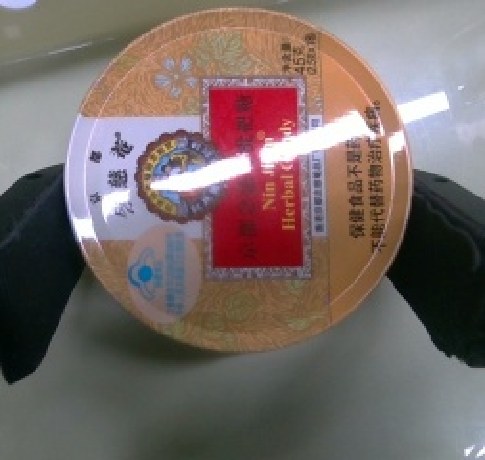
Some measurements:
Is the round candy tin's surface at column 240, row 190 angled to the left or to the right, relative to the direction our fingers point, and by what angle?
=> 0°.
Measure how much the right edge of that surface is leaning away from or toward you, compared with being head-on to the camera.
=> Away by 5°.
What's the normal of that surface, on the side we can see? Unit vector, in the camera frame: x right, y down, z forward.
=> (0.09, -0.03, -1.00)
